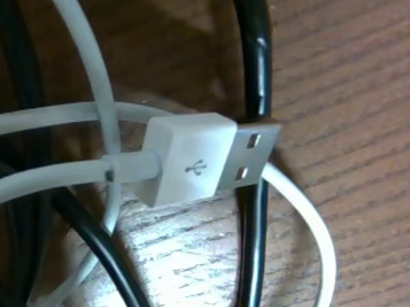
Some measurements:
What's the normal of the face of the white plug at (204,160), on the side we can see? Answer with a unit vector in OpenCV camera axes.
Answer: (0.65, 0.40, -0.64)
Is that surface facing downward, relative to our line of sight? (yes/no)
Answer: yes
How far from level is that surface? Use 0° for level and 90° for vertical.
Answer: 27°
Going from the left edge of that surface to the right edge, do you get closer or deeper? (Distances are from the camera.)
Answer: deeper
